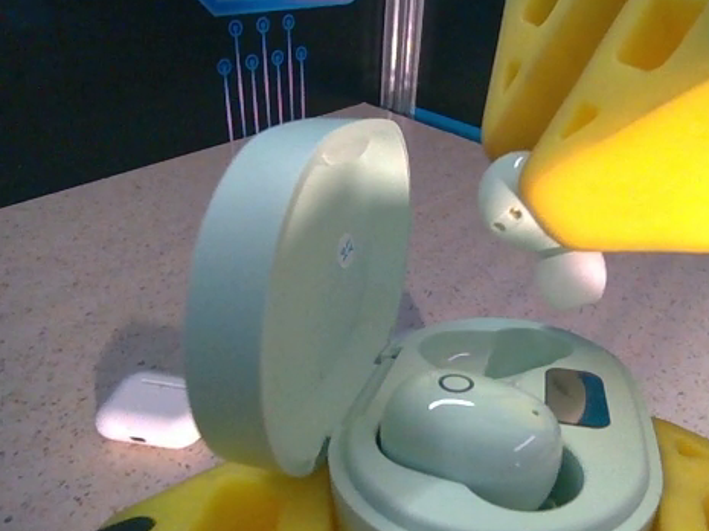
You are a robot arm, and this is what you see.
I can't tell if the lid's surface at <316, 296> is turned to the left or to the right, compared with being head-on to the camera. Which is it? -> Right.
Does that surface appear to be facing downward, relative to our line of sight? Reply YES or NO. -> YES
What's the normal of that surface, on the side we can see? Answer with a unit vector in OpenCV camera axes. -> [0.96, 0.09, -0.26]
